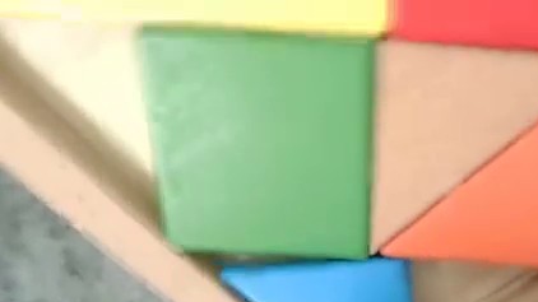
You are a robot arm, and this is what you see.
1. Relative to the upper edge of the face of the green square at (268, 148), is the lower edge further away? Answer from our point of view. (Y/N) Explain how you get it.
Normal (right, down, forward): (-0.23, 0.27, -0.94)
Result: Y
